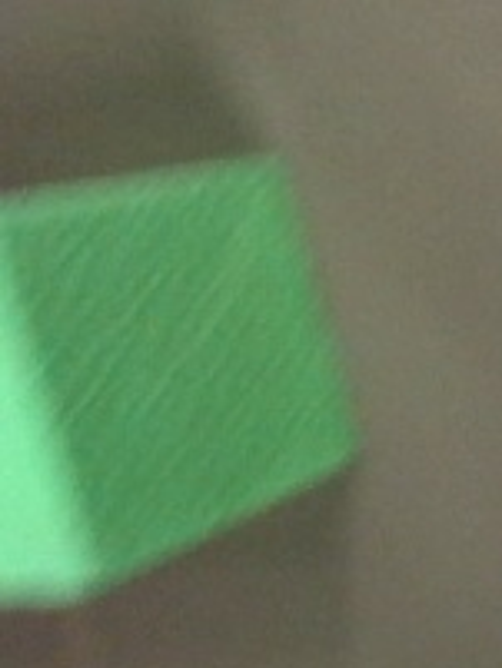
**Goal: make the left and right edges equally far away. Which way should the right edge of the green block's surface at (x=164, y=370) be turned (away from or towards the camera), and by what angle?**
Turn it towards the camera by 43°.

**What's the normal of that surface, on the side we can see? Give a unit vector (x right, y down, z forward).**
[0.71, -0.10, -0.69]

